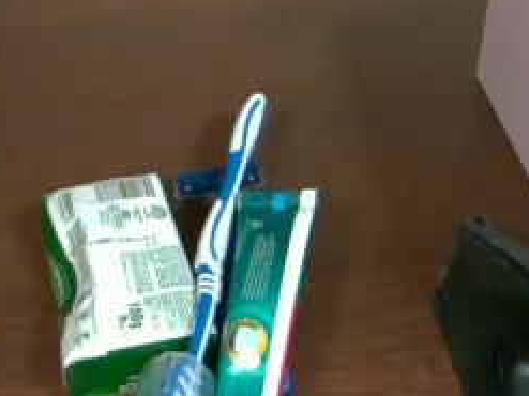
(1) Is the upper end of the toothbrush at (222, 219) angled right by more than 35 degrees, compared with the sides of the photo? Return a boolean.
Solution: false
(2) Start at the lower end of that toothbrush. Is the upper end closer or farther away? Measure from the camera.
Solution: farther away
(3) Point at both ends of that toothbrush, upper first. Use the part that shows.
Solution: (253, 93) and (189, 356)
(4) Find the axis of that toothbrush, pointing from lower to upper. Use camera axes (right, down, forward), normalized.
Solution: [0.14, -0.68, 0.72]
